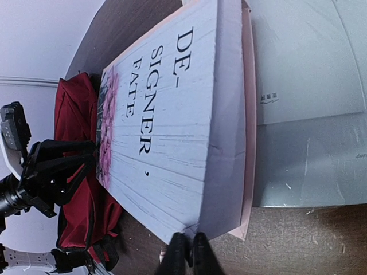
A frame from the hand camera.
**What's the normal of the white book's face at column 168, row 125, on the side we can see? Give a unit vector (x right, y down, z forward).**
[-0.77, -0.07, -0.63]

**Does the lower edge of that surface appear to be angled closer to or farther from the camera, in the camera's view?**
closer to the camera

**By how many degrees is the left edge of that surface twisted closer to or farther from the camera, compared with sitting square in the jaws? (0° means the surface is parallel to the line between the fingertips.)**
farther from the camera by 49°

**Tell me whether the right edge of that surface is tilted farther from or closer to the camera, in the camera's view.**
closer to the camera

